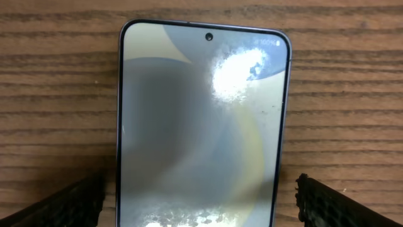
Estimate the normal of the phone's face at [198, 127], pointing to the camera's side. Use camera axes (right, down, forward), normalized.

x=0.10, y=0.12, z=-0.99

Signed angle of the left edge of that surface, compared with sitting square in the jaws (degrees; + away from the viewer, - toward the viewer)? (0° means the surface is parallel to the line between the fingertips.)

-6

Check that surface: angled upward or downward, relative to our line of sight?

down

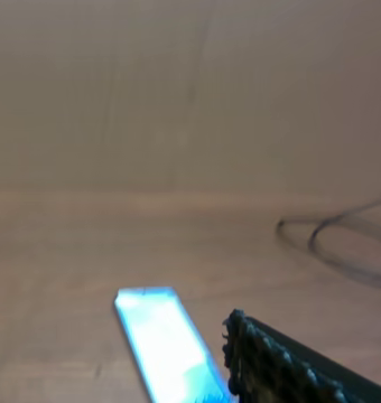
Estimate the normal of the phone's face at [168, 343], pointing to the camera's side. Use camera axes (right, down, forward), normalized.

x=0.23, y=-0.85, z=-0.47

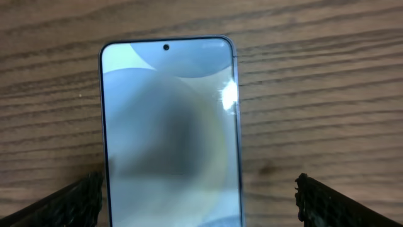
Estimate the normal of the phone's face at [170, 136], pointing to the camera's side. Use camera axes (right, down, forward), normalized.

x=0.04, y=0.01, z=-1.00

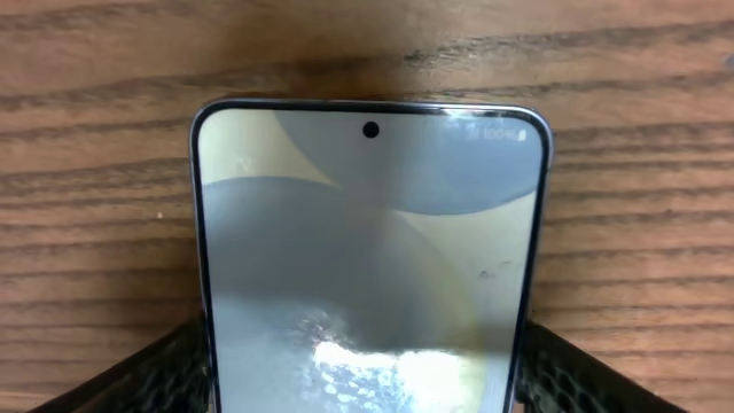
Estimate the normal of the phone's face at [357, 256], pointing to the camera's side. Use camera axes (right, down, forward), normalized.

x=0.00, y=0.27, z=-0.96

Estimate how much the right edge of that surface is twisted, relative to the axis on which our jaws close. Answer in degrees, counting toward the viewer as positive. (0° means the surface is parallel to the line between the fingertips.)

0

